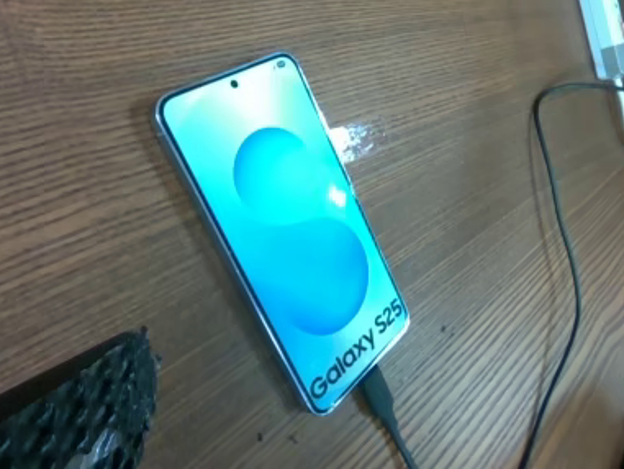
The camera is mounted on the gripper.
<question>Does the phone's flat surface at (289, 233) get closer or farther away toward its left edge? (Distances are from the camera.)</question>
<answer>Closer.</answer>
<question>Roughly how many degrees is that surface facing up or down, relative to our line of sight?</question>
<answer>Up by 4 degrees.</answer>
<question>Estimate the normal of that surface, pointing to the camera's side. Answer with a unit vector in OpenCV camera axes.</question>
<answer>x=0.59, y=-0.05, z=-0.80</answer>
